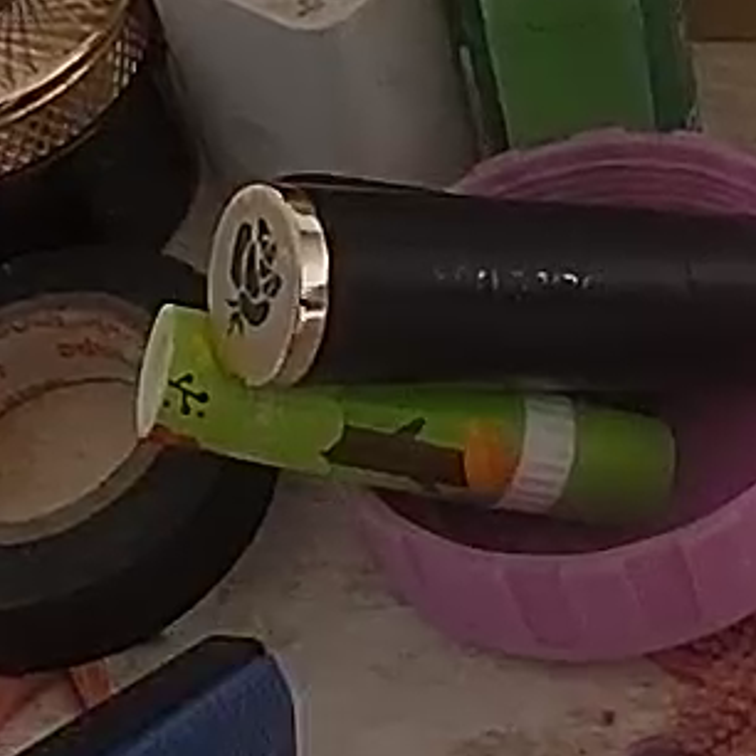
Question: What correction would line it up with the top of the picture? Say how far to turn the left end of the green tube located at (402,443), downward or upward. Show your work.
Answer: Ends: left (131,399); right (676,482)
Result: turn it 9 degrees down

